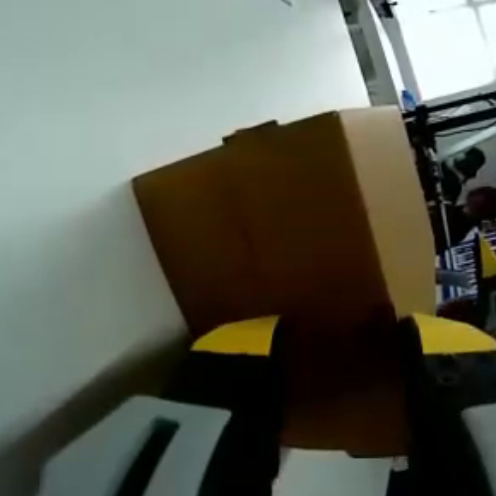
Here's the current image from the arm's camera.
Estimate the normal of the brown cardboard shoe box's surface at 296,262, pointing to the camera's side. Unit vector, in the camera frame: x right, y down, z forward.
(-0.44, 0.31, -0.84)

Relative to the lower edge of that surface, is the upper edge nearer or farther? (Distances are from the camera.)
Nearer

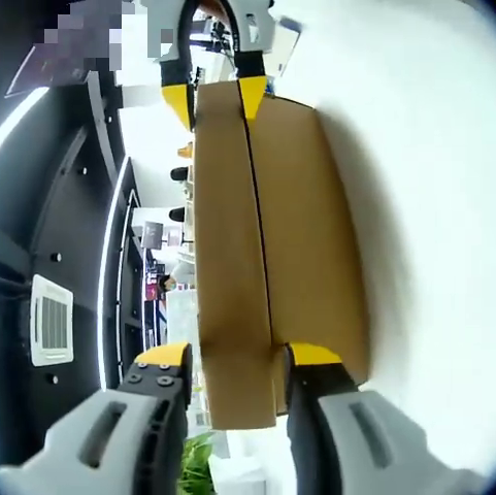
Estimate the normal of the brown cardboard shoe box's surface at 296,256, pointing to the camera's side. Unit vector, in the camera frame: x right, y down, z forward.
(0.33, -0.27, -0.91)

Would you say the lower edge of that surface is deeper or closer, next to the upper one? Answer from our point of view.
Closer

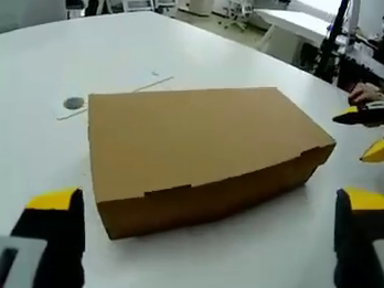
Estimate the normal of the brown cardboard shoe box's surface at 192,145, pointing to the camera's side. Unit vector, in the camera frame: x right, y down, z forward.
(0.16, -0.72, -0.68)

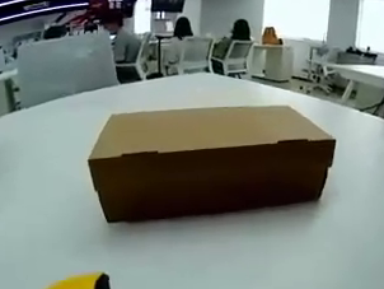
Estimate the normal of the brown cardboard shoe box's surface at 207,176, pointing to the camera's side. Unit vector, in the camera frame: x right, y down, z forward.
(0.10, 0.43, -0.90)

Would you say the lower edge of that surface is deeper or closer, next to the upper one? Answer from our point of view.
Deeper

